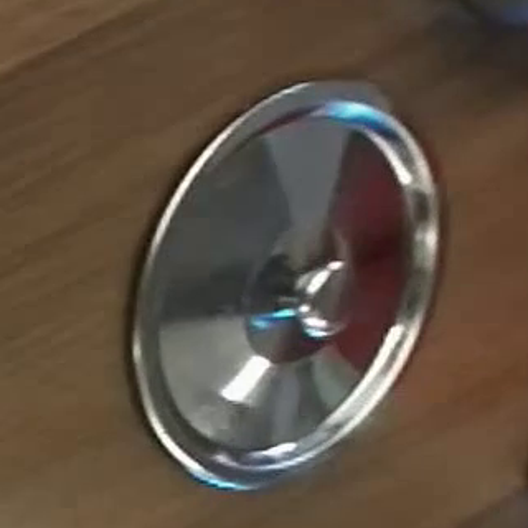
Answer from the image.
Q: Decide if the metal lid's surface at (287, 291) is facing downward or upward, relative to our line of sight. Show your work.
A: Normal (right, down, forward): x=0.69, y=0.13, z=-0.71
Result: down
